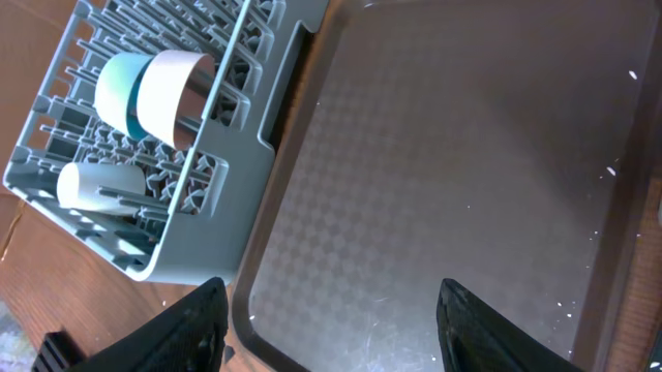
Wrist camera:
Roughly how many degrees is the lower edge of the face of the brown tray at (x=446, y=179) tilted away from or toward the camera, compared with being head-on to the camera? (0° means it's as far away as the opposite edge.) 16° toward the camera.
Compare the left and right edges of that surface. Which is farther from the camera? The left edge.
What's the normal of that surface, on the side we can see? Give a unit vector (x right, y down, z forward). x=-0.50, y=-0.24, z=-0.83
